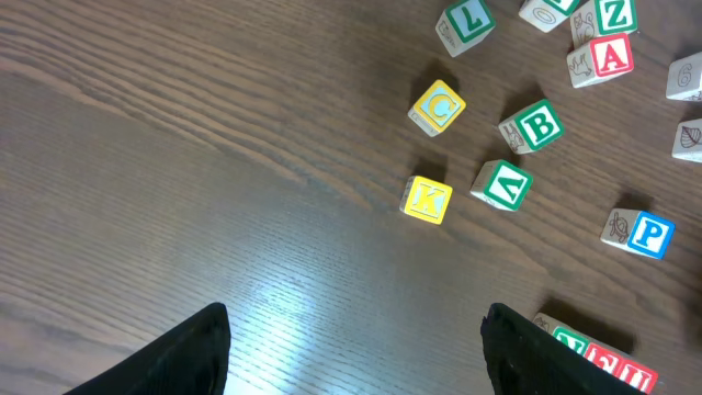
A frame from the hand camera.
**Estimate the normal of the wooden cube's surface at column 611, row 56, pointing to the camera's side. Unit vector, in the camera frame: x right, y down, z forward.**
(-0.02, 0.05, -1.00)

